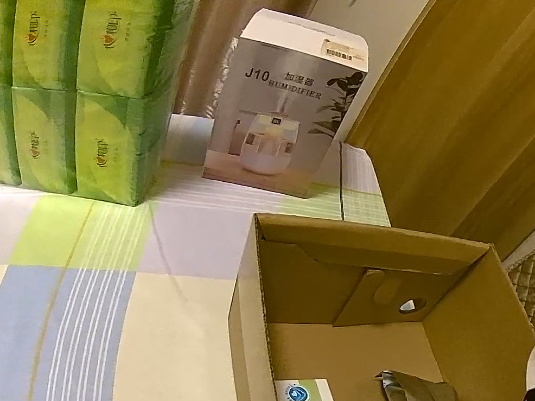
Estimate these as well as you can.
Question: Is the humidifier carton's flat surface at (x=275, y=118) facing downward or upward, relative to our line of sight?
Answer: down

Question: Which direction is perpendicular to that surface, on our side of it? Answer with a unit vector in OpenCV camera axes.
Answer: x=-0.08, y=0.63, z=-0.78

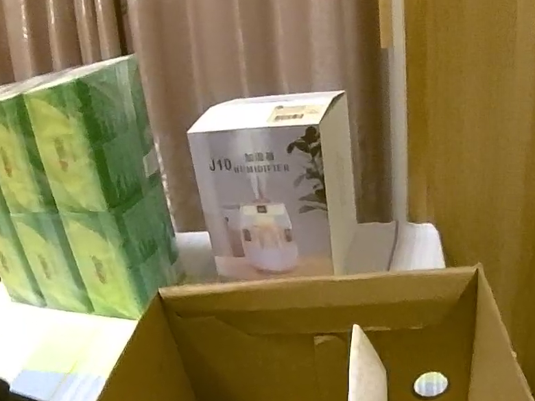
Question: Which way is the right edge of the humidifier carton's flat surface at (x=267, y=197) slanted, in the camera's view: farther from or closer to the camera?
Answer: closer

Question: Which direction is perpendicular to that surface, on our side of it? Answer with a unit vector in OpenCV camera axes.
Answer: x=-0.31, y=0.40, z=-0.86

